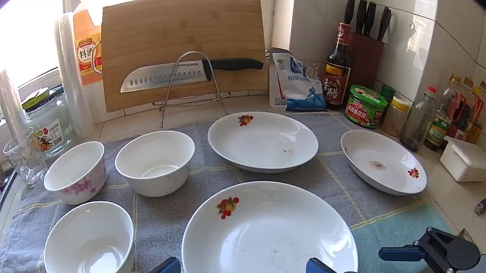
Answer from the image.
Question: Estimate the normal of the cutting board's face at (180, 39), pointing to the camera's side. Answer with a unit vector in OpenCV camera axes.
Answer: [0.33, 0.11, -0.94]

